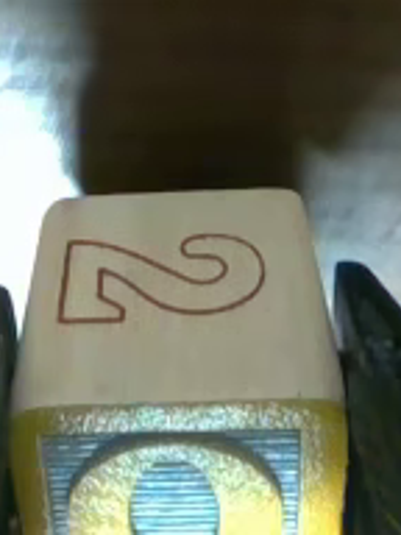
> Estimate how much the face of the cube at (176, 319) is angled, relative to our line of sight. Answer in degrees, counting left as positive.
1
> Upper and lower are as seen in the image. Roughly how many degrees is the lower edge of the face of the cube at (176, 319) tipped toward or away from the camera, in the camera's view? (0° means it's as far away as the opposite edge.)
toward by 41 degrees
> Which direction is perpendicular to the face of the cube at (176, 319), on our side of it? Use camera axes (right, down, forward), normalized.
[0.00, -0.69, -0.72]
